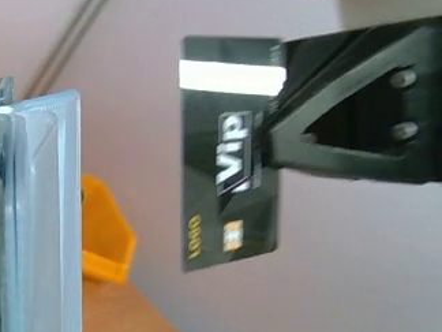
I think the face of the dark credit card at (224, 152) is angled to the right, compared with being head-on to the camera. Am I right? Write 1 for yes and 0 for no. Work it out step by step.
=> Normal (right, down, forward): x=0.73, y=0.07, z=-0.68
Result: 1
